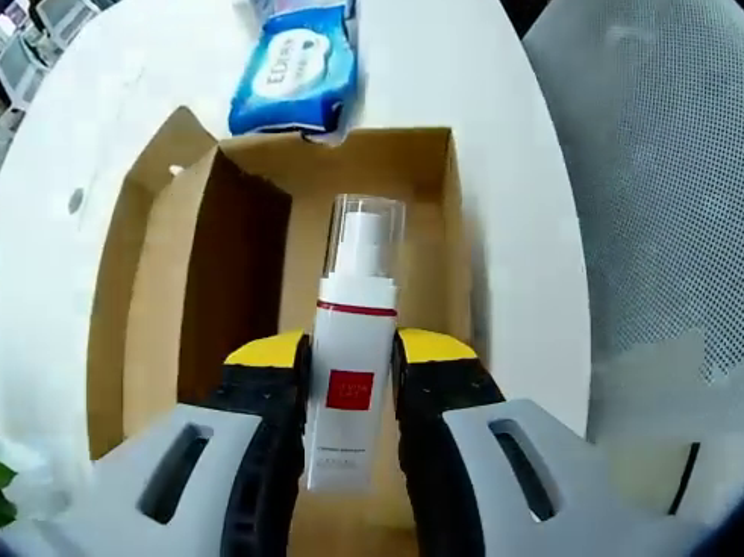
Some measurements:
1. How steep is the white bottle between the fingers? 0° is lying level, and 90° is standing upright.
6°
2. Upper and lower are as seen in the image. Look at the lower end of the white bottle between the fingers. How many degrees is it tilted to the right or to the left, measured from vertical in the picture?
7° to the left
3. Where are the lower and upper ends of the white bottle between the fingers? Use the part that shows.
<332, 493> and <371, 196>
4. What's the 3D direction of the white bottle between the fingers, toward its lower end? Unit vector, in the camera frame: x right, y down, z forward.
(-0.11, 0.99, -0.05)
